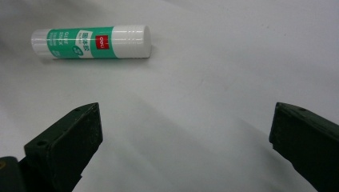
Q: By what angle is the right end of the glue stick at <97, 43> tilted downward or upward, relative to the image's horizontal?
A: 1 degree up
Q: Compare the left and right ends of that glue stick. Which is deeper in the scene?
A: Left
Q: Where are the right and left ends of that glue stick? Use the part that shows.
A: <150, 42> and <31, 44>
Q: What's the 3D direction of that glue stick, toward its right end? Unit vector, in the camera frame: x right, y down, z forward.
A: (0.99, 0.03, -0.12)
